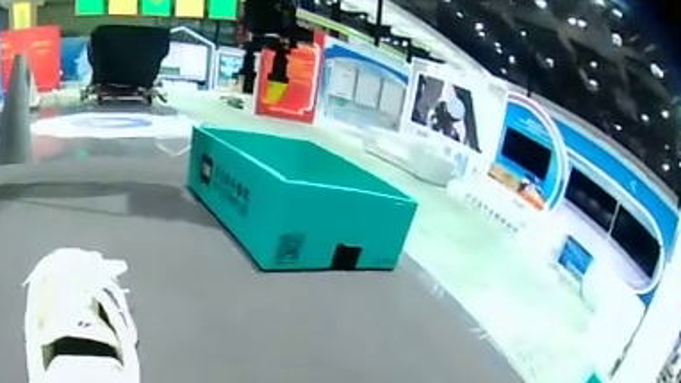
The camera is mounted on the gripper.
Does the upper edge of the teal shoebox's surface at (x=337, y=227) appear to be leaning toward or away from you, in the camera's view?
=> toward
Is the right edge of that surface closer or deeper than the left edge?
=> deeper
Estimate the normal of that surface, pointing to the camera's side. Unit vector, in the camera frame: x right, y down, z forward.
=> [0.59, 0.37, -0.71]
